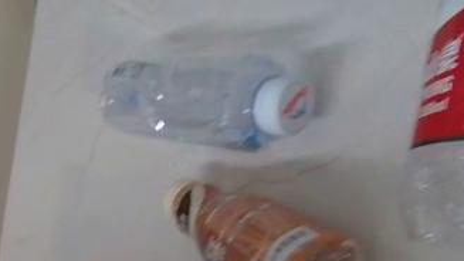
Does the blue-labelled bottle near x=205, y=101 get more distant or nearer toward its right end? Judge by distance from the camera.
Nearer
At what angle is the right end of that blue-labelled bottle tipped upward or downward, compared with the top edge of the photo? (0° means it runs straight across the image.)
Down by 4 deg
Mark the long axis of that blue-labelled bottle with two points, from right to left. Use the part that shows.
x=313, y=109 and x=101, y=93
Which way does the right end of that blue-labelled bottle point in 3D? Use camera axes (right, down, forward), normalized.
(0.73, 0.11, -0.68)
